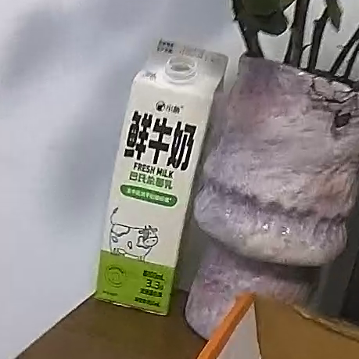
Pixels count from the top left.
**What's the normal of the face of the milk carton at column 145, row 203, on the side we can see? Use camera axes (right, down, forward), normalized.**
(-0.20, 0.20, -0.96)

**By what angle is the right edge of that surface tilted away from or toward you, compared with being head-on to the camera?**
15° toward me

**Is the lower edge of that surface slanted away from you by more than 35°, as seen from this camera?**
No

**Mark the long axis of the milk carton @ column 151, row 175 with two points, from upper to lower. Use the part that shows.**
column 183, row 44 and column 130, row 309

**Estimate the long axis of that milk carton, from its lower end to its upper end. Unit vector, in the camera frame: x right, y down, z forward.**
(0.19, -0.96, -0.22)

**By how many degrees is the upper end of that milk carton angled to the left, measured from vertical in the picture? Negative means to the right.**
-11

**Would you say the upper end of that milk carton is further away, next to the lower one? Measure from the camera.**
No

